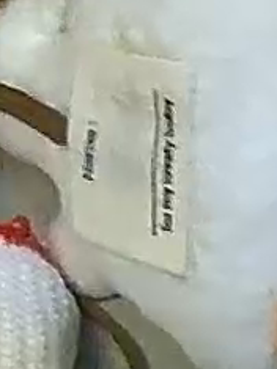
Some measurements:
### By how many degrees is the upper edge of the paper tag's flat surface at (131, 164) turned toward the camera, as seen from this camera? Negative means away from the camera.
12

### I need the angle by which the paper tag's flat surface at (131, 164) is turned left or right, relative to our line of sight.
49 degrees left

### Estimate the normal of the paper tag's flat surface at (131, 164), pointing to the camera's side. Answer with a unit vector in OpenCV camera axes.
[-0.74, 0.15, -0.65]

